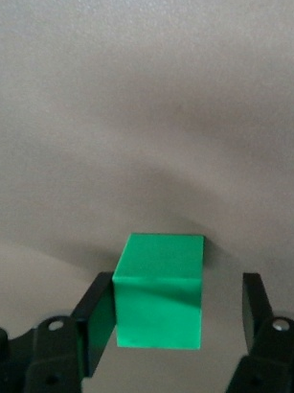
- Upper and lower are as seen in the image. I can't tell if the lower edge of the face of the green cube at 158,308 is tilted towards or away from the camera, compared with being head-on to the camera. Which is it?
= away from the camera
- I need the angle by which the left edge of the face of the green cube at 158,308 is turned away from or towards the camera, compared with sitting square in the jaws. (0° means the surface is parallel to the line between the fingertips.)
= 0°
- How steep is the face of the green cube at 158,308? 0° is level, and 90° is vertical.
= 7°
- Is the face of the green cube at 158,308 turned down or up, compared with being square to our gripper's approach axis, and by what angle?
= down by 7°
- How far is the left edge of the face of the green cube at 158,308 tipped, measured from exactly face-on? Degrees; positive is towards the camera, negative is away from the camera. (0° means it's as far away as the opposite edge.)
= -7
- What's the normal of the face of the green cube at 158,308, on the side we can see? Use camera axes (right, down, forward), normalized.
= [-0.14, 0.29, -0.95]
